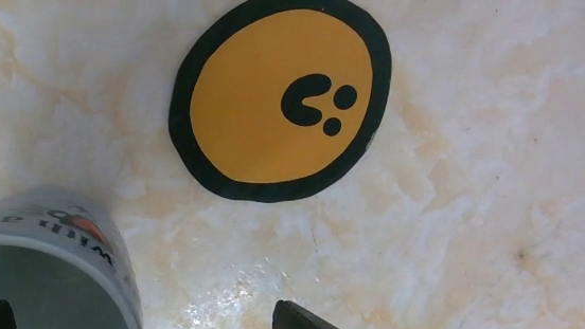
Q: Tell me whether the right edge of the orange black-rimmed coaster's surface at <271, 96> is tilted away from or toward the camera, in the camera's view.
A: away
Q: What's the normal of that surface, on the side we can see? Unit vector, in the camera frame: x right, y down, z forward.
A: x=0.33, y=0.16, z=-0.93
